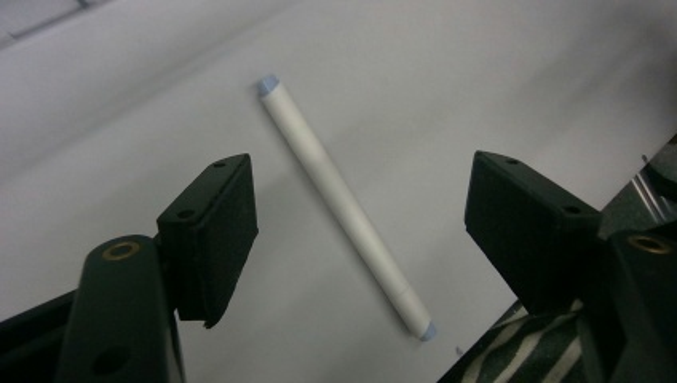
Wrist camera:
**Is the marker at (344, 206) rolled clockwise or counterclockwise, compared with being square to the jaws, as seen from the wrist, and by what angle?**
counterclockwise by 33 degrees

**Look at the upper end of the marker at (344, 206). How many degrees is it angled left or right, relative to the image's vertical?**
left by 32 degrees

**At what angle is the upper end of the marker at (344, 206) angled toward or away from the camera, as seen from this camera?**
toward by 5 degrees

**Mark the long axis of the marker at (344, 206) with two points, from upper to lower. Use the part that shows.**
(263, 78) and (428, 340)

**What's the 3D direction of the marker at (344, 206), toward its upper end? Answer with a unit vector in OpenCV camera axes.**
x=-0.53, y=-0.85, z=-0.03

